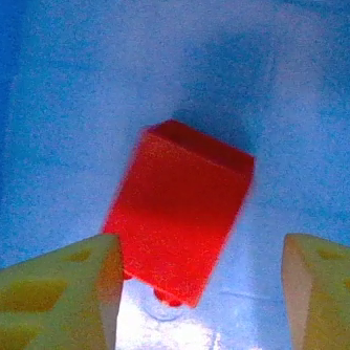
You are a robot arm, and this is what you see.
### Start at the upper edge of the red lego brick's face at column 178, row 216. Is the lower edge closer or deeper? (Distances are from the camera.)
Deeper.

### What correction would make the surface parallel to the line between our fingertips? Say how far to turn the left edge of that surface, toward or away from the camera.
Turn it 4 degrees toward the camera.

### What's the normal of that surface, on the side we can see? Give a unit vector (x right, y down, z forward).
[-0.12, 0.23, -0.96]

